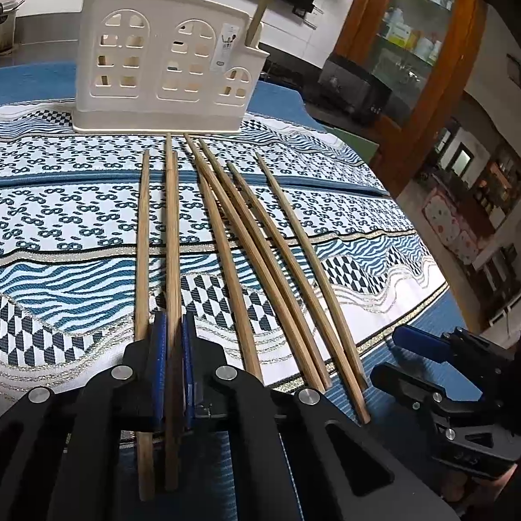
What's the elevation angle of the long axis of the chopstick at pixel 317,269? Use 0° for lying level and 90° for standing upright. 0 degrees
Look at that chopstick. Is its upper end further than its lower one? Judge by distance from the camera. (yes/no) yes
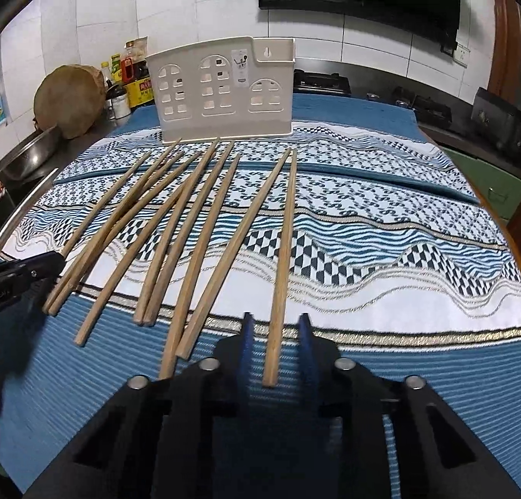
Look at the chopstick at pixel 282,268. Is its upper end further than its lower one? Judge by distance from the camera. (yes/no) yes
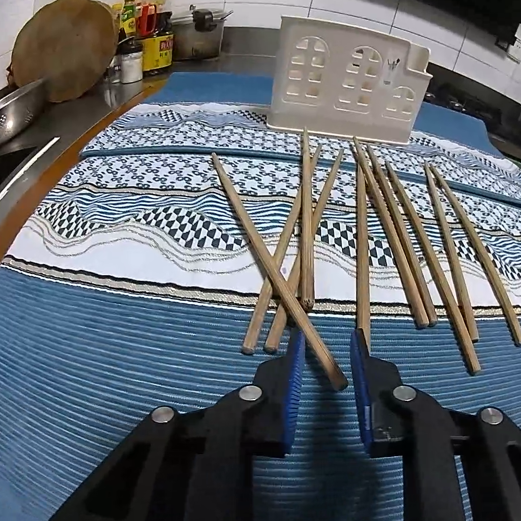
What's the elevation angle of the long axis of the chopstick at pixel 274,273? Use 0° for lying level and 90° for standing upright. 4 degrees
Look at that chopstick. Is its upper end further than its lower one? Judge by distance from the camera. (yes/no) yes
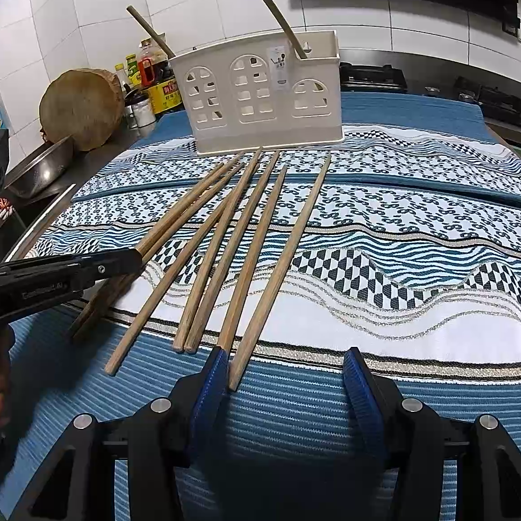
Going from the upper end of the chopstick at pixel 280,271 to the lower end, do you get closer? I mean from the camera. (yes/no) yes
